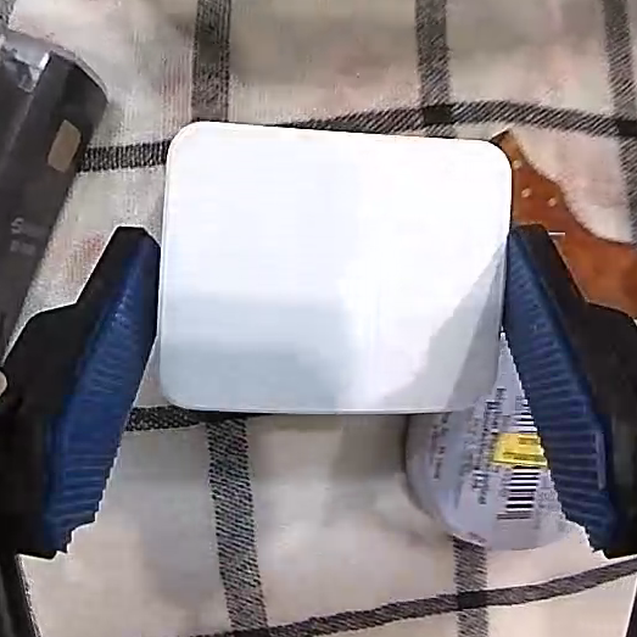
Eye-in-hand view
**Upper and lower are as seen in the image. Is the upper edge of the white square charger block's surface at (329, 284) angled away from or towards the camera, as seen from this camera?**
Towards.

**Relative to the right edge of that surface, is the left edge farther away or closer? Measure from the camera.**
Closer.

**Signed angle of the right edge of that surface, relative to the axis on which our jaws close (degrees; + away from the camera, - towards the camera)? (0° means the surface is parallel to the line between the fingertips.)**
8

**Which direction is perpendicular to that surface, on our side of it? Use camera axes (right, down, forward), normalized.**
(0.14, 0.24, -0.96)

